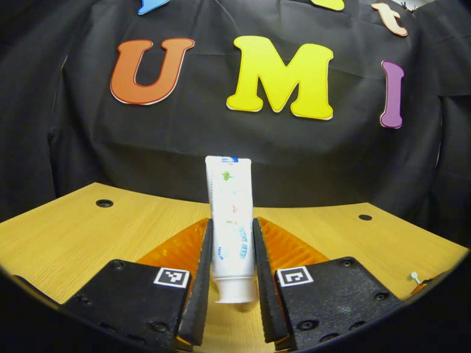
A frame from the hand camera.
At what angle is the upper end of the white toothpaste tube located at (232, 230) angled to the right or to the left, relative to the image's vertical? 0 degrees
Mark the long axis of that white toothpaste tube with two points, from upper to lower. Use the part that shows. (232, 155) and (233, 303)
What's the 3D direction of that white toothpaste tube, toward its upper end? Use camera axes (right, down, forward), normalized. x=-0.01, y=-0.91, z=0.41
